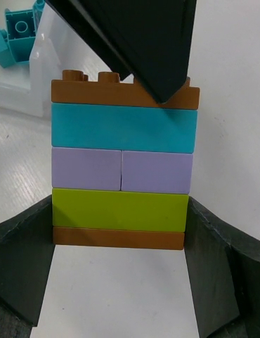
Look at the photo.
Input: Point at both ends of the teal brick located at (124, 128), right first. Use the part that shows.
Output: (195, 134) and (51, 123)
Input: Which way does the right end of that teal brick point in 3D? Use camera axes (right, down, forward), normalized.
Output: (1.00, 0.08, 0.01)
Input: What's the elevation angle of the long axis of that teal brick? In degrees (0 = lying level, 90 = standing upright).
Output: 0°
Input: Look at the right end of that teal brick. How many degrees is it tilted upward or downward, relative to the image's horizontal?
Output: downward by 4°
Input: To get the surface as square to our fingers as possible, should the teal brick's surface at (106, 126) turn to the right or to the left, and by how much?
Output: turn it to the left by 2°
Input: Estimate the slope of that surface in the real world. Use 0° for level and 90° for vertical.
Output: 18°
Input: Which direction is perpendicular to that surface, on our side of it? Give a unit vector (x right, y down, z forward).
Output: (0.01, 0.20, -0.98)
